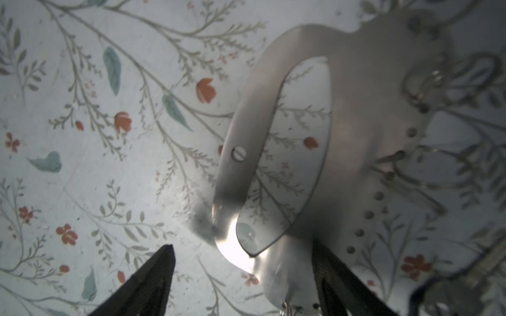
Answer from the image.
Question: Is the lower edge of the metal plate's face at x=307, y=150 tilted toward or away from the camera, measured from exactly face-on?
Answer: away

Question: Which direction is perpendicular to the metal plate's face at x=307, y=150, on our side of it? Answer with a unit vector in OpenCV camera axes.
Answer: [-0.12, 0.22, -0.97]

